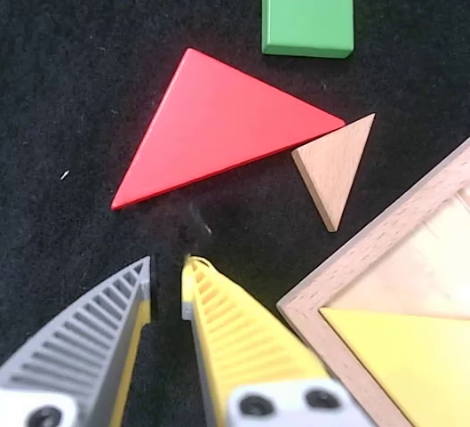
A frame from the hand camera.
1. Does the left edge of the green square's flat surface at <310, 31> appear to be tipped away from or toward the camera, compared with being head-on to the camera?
toward the camera
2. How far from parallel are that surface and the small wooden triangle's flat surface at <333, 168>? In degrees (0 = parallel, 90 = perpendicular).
2°
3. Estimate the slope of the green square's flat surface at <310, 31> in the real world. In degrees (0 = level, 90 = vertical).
2°
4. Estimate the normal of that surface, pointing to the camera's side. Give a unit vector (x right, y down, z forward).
[0.19, -0.06, -0.98]
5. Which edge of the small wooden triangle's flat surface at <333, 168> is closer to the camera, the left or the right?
the left edge
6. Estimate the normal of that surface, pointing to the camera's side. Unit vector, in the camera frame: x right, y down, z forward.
[0.17, -0.03, -0.98]
